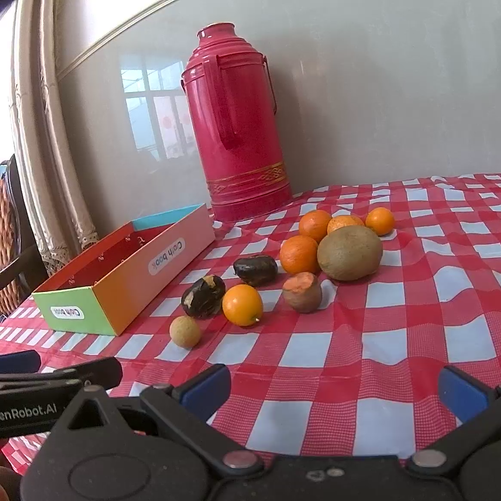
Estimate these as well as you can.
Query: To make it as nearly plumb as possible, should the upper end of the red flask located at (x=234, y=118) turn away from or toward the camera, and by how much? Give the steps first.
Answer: Ends: upper (x=217, y=23); lower (x=256, y=215)
Axis, lower to upper (right, down, forward): (-0.26, -0.89, -0.37)
Up: (-0.28, -0.90, -0.34)
Result: Turn it away from the camera by 2 degrees
